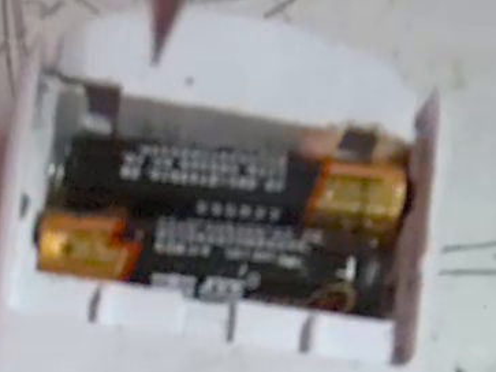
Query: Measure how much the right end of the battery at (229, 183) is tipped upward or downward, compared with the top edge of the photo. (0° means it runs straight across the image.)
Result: Down by 6 deg
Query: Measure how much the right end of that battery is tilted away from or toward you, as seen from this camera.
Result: Away by 5 deg
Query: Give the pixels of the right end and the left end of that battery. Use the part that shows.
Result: (407, 202) and (57, 166)
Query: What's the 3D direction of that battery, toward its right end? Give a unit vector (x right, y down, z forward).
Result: [0.99, 0.13, 0.11]
